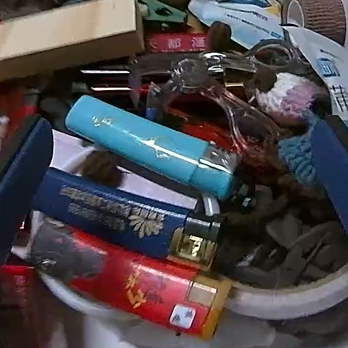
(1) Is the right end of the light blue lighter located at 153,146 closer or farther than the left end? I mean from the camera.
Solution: Closer
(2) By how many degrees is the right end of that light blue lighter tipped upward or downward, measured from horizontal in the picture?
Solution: Down by 24°
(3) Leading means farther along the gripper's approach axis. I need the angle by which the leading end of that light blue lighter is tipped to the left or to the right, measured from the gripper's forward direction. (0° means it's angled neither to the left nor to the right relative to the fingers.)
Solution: Left by 59°
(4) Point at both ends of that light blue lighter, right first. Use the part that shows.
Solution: 237,180 and 70,107
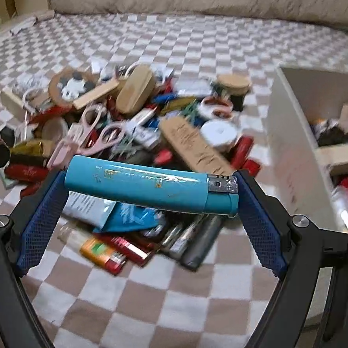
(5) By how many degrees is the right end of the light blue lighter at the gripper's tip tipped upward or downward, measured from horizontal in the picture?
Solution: Down by 10°
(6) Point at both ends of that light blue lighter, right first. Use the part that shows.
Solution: 239,198 and 66,169
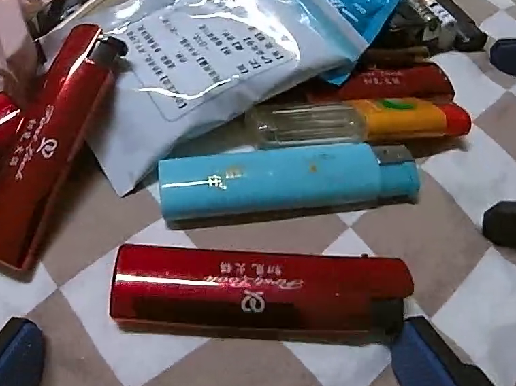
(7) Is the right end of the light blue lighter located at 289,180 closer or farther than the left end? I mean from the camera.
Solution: Farther
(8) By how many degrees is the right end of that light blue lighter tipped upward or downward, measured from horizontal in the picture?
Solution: Up by 3°
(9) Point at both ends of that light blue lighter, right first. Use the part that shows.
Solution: 419,174 and 159,187
